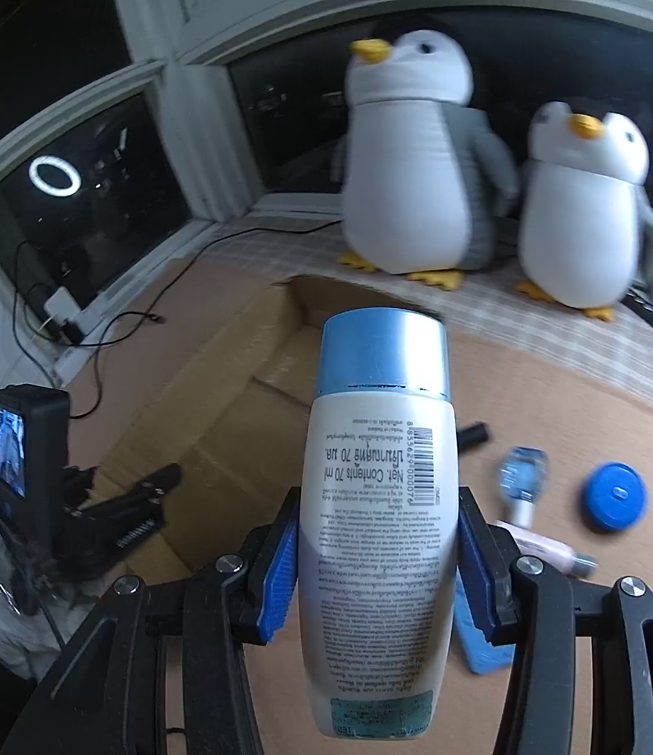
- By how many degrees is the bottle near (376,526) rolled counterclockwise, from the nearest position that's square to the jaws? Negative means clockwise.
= -2
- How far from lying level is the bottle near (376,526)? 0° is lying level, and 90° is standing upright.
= 17 degrees
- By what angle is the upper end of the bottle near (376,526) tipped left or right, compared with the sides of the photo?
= 2 degrees right
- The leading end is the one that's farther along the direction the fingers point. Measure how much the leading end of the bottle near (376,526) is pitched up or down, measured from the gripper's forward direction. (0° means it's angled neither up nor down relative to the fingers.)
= 58 degrees up
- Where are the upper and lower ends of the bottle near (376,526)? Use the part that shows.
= (382,307) and (369,738)
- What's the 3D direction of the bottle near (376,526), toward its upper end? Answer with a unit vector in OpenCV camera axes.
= [0.08, -0.93, 0.36]
